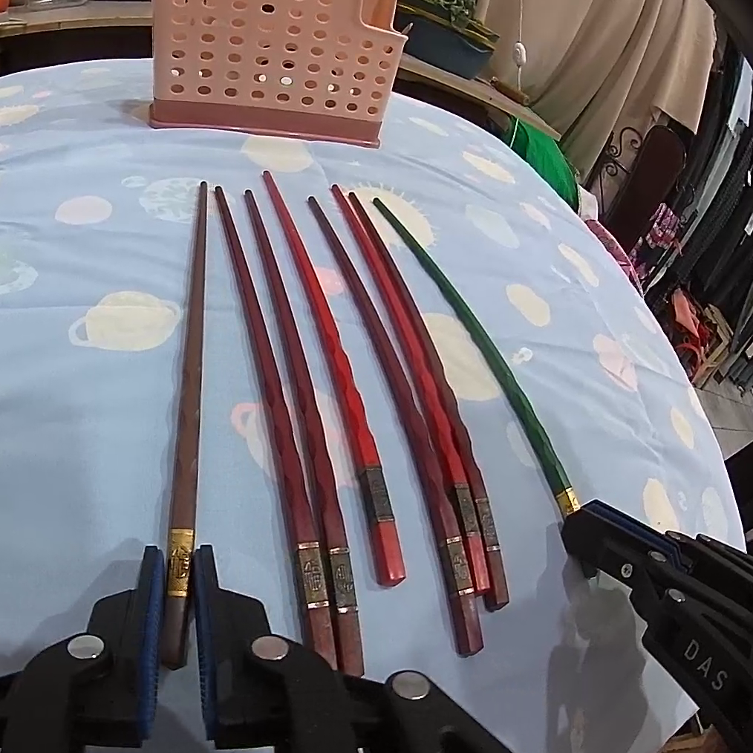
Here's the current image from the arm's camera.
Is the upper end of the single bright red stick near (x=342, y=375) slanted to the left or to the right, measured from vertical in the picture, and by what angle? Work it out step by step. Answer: Ends: upper (x=265, y=173); lower (x=393, y=586)
Result: left by 17°
